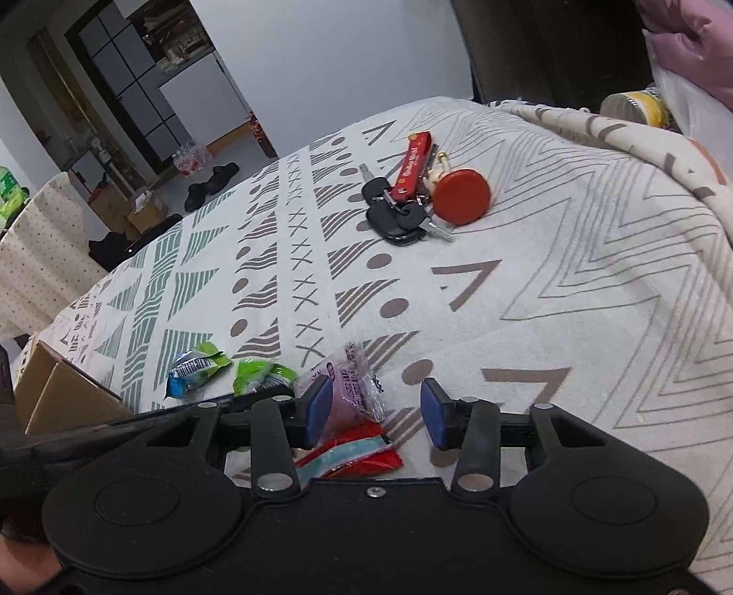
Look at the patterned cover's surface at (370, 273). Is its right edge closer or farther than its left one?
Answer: Closer.
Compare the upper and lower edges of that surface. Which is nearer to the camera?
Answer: The lower edge.
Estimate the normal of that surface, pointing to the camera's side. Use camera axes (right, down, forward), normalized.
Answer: (-0.38, -0.58, -0.72)
